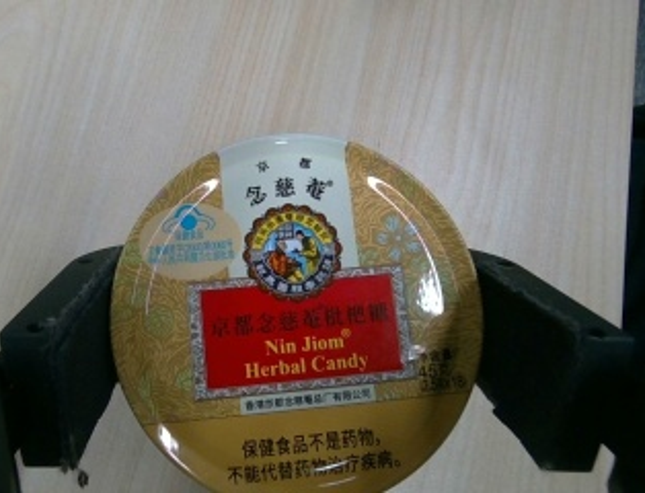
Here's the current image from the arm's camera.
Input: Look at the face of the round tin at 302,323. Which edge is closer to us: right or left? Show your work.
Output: Normal (right, down, forward): (0.20, -0.10, -0.98)
Result: the left edge
